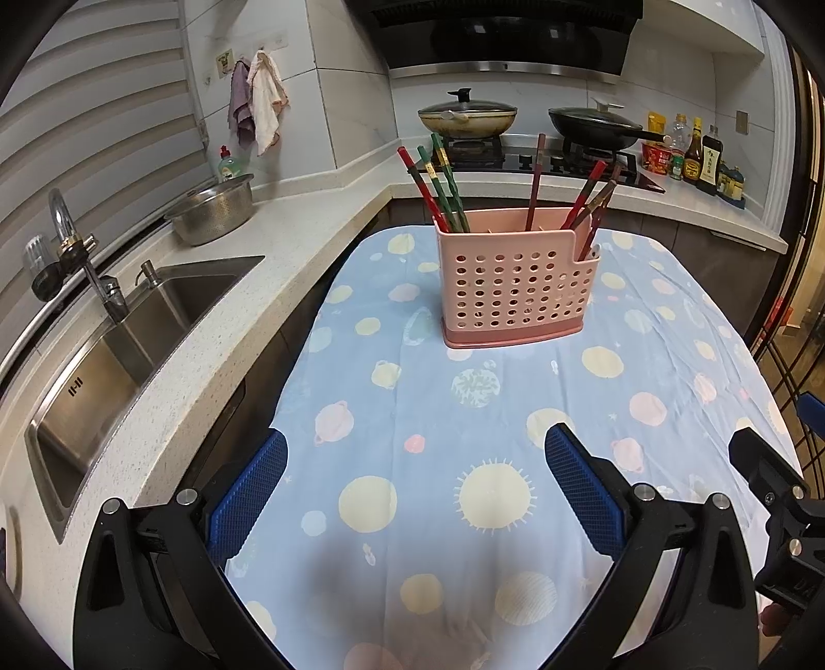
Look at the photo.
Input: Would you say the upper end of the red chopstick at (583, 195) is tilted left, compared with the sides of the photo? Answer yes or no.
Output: No.
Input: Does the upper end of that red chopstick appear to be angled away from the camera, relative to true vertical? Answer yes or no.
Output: Yes.
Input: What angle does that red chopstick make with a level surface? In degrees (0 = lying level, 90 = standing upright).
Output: 67°.
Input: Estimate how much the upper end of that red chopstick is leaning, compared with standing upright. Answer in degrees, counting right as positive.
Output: 22
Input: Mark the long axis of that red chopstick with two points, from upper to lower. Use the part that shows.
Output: (603, 160) and (563, 230)
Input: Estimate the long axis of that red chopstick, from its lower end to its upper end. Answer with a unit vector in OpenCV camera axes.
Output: [0.29, -0.66, -0.70]
